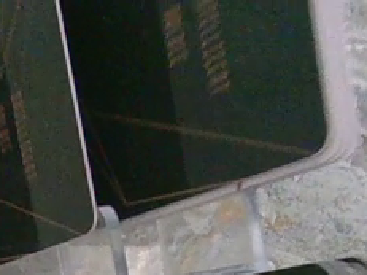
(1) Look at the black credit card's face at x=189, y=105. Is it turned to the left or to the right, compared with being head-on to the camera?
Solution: To the left.
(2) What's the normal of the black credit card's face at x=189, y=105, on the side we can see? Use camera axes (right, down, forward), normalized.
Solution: x=-0.65, y=0.01, z=-0.76
